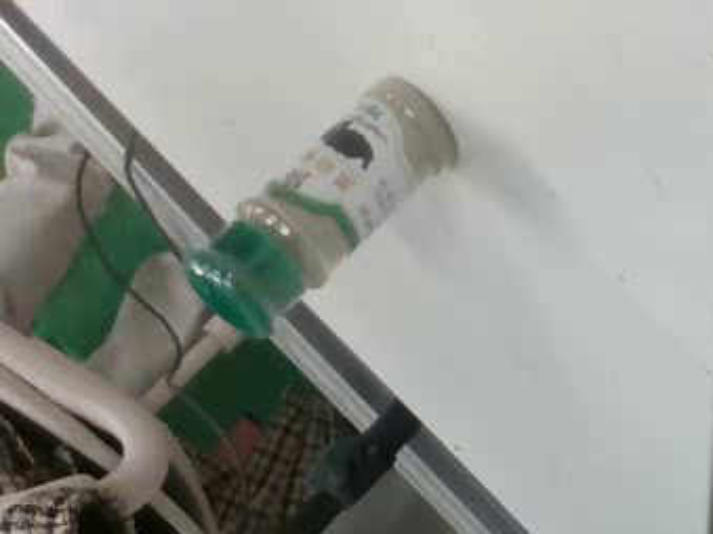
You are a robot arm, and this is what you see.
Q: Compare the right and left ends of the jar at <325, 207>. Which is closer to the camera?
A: The left end.
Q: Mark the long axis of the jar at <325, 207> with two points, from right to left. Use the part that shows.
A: <434, 105> and <214, 310>
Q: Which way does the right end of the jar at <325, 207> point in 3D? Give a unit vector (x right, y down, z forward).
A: (0.65, -0.65, 0.39)
